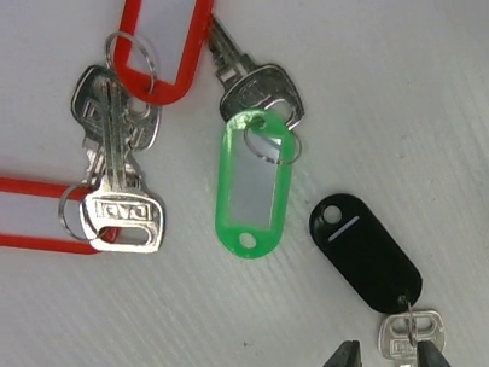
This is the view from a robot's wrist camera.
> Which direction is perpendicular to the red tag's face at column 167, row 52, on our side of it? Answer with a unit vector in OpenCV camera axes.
(-0.23, 0.05, -0.97)
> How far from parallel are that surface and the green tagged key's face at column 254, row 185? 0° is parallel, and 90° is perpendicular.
7°
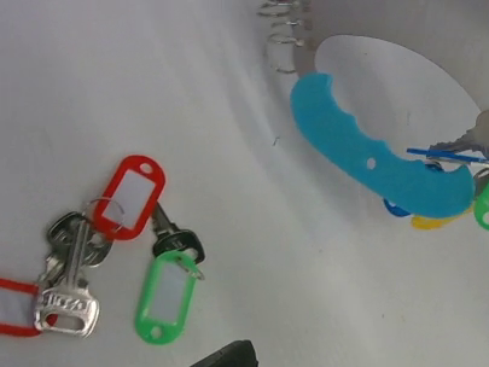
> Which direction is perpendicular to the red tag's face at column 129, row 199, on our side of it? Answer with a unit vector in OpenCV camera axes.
(0.45, -0.39, -0.80)
